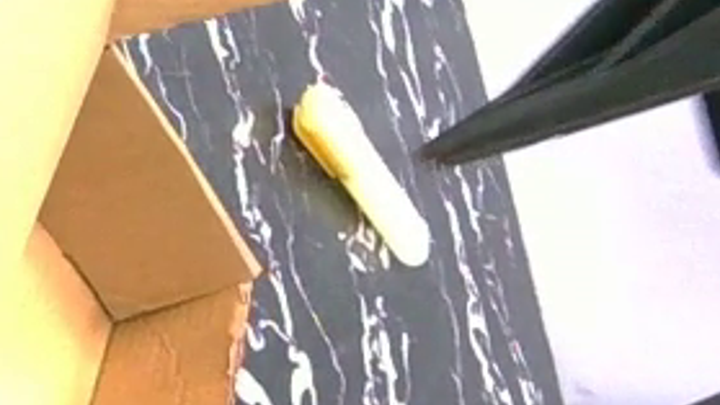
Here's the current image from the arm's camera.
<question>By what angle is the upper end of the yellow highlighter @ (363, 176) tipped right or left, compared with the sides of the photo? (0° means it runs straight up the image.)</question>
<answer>Left by 36 deg.</answer>
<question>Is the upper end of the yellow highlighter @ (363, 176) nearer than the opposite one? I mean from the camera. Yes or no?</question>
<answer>Yes.</answer>
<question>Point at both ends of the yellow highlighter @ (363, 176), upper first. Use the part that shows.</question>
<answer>(302, 92) and (426, 261)</answer>
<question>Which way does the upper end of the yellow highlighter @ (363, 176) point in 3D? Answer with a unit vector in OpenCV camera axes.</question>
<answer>x=-0.38, y=-0.54, z=-0.75</answer>
